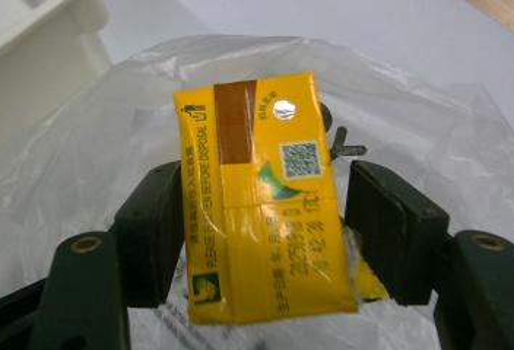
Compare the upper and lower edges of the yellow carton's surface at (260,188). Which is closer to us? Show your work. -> Normal (right, down, forward): (0.00, -0.28, -0.96)
Result: Lower.
